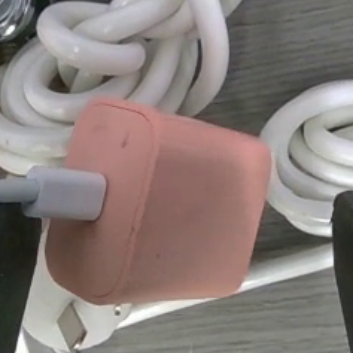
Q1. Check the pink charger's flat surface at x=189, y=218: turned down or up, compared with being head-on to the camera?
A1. Down.

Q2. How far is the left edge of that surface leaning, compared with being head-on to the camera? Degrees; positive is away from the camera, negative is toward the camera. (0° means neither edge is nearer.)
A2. -37

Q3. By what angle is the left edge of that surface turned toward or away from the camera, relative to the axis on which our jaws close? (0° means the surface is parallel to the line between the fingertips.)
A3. 37 deg toward.

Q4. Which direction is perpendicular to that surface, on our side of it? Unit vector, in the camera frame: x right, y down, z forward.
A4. [0.57, 0.19, -0.80]

